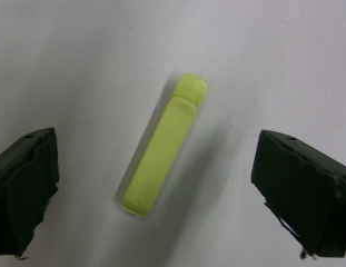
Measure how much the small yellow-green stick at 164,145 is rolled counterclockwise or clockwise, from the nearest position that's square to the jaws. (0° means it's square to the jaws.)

26 deg CW

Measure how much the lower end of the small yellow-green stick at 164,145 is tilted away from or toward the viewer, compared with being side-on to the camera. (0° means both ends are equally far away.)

4 deg away

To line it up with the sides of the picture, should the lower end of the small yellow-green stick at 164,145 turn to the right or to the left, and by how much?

turn it 26 deg right

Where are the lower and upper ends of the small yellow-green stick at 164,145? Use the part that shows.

131,213 and 197,77

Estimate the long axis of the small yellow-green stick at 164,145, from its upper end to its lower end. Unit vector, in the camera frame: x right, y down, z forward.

[-0.43, 0.90, 0.00]

